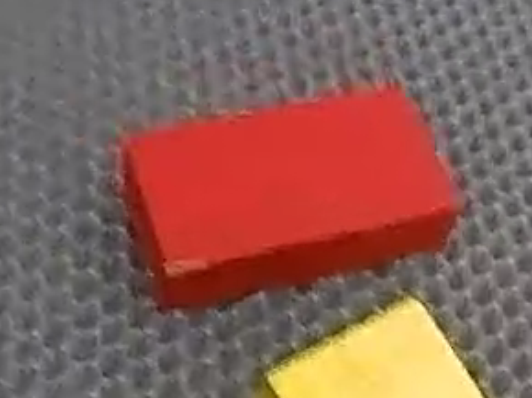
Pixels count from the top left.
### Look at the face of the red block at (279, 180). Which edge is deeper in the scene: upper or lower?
upper

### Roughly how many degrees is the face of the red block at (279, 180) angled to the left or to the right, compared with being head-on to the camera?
12 degrees right

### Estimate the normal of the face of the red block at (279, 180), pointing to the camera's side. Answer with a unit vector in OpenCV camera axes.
x=0.16, y=-0.54, z=-0.83

